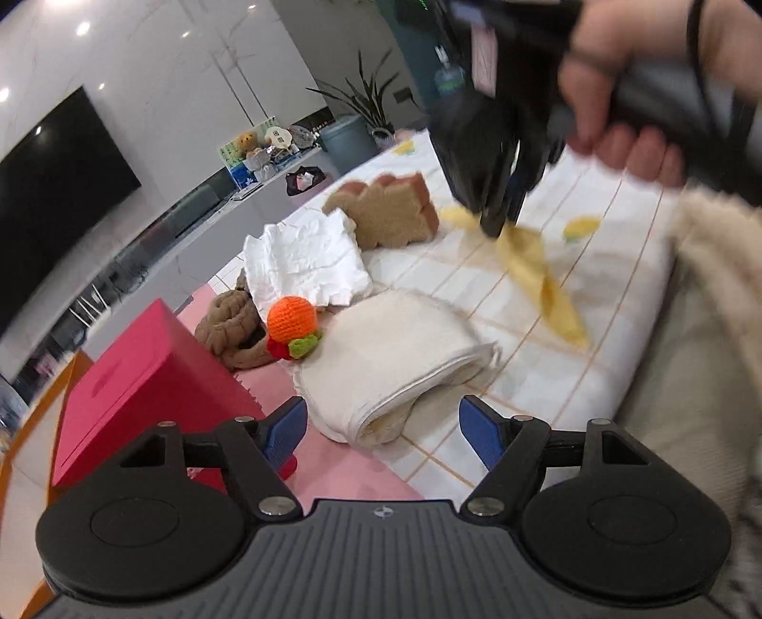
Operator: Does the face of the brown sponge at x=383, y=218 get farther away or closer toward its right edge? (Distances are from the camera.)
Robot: Closer.
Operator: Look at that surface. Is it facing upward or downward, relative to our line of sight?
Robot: Down.
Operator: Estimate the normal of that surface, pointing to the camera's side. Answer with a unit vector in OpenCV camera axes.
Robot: [-0.38, 0.71, -0.59]
